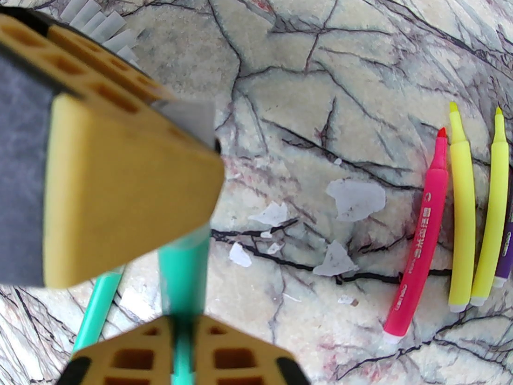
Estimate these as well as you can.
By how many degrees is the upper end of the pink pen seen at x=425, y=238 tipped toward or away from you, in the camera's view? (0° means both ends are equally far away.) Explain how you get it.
Ends: upper x=441, y=127; lower x=388, y=342
Axis, lower to upper (right, down, forward): x=0.27, y=-0.96, z=0.07
Result: Away by 4 deg.
